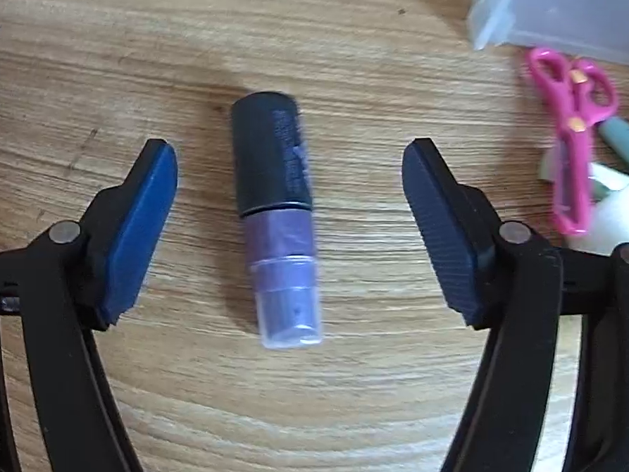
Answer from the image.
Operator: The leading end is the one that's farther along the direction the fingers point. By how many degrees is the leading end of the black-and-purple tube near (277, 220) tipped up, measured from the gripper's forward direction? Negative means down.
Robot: 39
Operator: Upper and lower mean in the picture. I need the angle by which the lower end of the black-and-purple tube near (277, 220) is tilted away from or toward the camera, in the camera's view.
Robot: Toward by 13 deg.
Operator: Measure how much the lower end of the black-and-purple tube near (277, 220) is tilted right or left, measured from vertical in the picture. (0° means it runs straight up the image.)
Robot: Right by 8 deg.
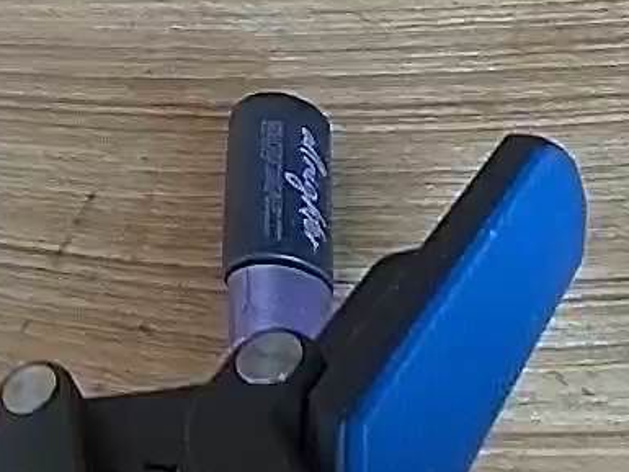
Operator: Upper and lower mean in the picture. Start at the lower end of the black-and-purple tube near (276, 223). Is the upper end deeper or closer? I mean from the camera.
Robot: Deeper.
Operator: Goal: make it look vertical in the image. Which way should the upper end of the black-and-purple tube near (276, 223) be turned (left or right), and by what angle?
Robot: 0 deg.
